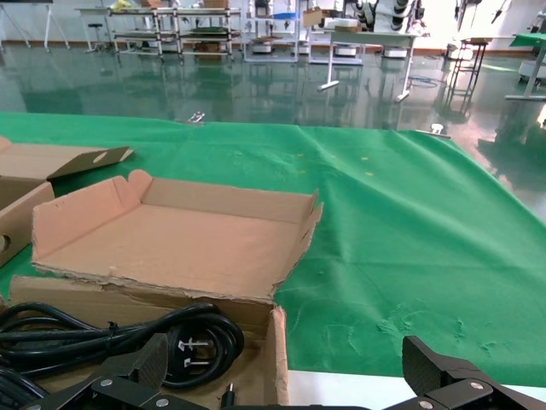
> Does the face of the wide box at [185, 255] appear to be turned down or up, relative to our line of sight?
Up.
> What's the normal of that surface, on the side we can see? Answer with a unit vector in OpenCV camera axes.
[0.04, -0.93, -0.36]
